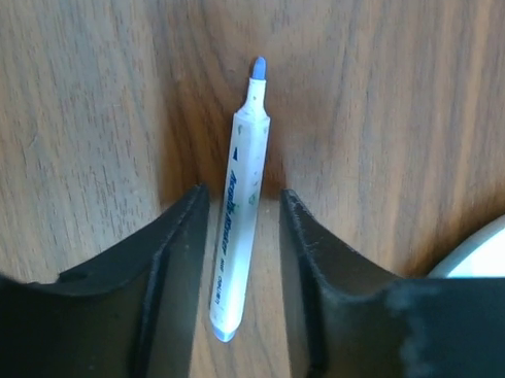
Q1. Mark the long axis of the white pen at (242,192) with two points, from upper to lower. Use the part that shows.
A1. (260,57) and (222,341)

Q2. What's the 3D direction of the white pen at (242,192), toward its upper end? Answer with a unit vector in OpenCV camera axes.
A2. [0.13, -0.92, -0.37]

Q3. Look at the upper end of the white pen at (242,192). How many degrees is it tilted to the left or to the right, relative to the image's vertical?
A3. 8° to the right

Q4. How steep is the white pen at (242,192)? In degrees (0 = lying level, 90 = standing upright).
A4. 1°

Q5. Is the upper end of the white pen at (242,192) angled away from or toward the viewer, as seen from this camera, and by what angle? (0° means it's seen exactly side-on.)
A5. 25° toward the viewer

